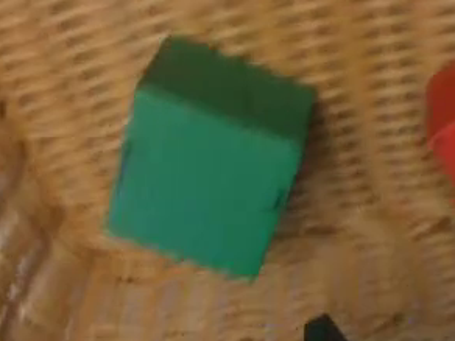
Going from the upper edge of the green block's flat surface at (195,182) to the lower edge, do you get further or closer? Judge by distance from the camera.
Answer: further
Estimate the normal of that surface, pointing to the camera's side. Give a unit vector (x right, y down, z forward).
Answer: [-0.16, 0.40, -0.90]
